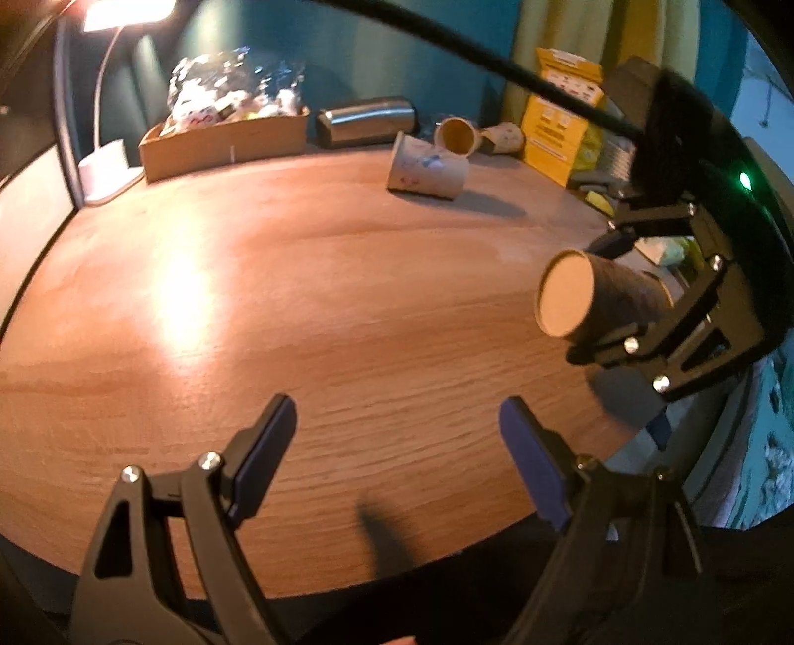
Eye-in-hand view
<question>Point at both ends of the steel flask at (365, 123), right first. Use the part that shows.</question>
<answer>(416, 112) and (315, 137)</answer>
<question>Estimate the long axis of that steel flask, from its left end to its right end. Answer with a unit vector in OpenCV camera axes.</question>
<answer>(0.83, -0.47, 0.29)</answer>
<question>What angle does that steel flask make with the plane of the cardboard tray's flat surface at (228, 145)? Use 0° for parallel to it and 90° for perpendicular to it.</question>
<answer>11 degrees</answer>
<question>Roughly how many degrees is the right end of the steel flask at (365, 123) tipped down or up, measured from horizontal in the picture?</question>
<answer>Up by 14 degrees</answer>
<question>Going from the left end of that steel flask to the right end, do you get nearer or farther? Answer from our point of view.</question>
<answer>Farther</answer>
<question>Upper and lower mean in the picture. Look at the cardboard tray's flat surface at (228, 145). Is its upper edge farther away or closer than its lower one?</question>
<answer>Closer</answer>
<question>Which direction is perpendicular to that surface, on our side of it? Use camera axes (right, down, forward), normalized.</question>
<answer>(0.38, 0.78, -0.49)</answer>
